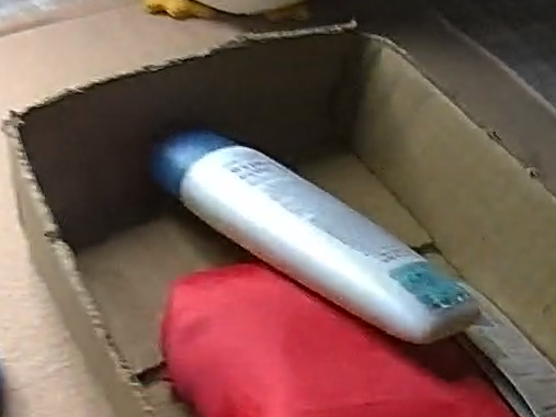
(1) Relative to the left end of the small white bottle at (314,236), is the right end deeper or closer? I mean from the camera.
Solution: closer
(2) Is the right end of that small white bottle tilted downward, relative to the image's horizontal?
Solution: yes
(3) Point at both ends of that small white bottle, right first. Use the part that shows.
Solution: (468,334) and (161,141)
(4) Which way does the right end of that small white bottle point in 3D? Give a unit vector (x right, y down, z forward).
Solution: (0.70, 0.44, -0.56)
